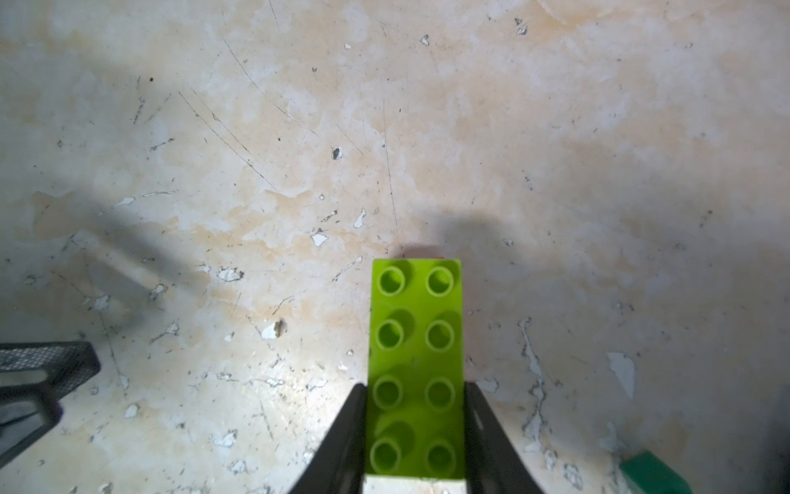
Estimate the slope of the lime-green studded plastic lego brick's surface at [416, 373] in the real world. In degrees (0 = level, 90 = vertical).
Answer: 6°.
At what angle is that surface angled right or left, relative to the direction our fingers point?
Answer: 4° left.
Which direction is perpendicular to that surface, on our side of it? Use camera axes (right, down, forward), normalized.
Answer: x=-0.10, y=-0.21, z=-0.97
